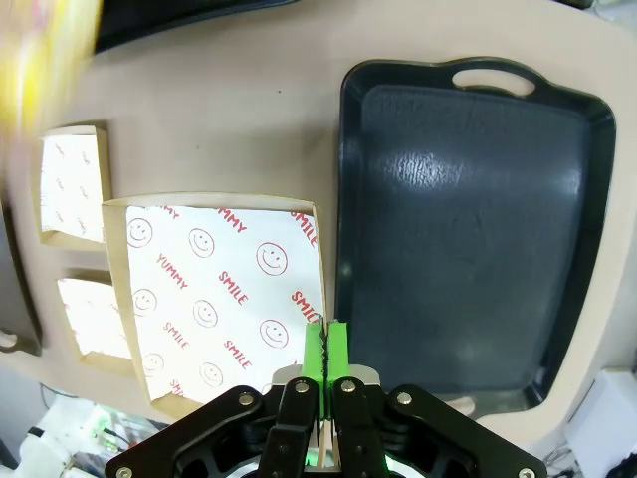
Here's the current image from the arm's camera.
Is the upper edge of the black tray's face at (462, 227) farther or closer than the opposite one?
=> closer
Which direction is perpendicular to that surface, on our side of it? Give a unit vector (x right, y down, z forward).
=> (-0.09, 0.31, -0.95)
